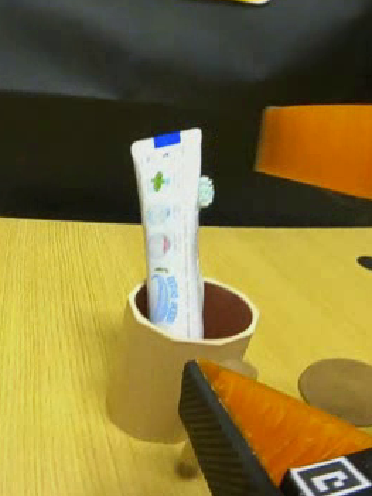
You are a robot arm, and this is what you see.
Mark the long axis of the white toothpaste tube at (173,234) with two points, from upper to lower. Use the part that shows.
(169,130) and (172,338)
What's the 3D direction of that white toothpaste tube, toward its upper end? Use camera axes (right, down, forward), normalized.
(-0.01, -0.96, -0.28)
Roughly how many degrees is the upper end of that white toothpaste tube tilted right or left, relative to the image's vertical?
Left by 1 degree
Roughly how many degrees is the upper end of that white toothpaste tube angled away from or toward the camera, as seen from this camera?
Toward by 15 degrees
